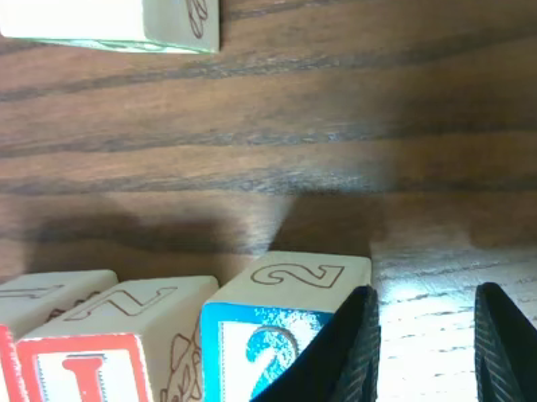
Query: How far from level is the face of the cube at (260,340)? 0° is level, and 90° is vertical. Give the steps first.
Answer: Normal (right, down, forward): [-0.40, 0.19, -0.90]
Up: [-0.41, 0.22, -0.88]
Result: 2 degrees
